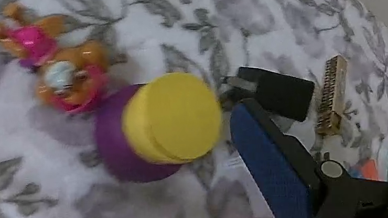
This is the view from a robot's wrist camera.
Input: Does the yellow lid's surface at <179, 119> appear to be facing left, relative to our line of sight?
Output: No.
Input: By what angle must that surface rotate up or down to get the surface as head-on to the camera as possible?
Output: Turn it 15° down.
